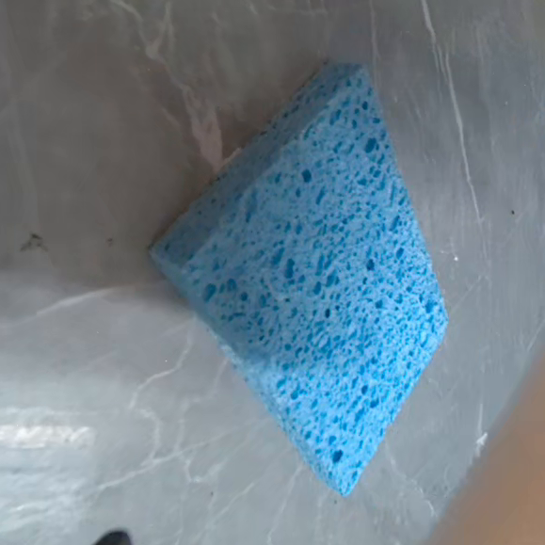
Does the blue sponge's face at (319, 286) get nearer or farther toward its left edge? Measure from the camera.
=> nearer
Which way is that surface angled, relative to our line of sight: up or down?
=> down
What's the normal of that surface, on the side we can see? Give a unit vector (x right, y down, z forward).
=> (0.67, 0.29, -0.68)
